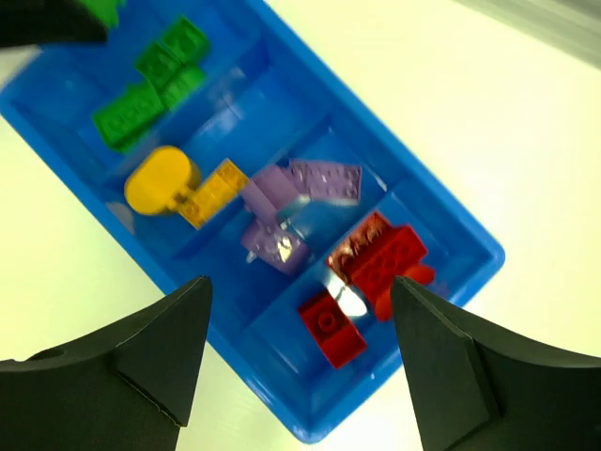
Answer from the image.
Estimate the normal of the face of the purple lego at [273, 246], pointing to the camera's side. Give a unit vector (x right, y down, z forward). (-0.03, -0.08, -1.00)
